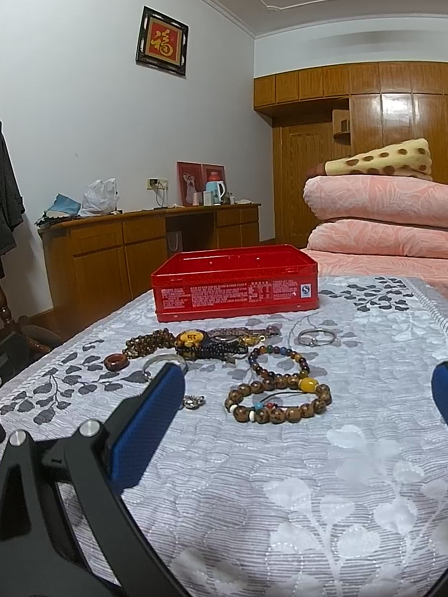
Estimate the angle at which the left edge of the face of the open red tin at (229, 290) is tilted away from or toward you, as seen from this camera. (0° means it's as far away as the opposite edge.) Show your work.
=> Normal (right, down, forward): (-0.03, 0.27, -0.96)
Result: 0 degrees
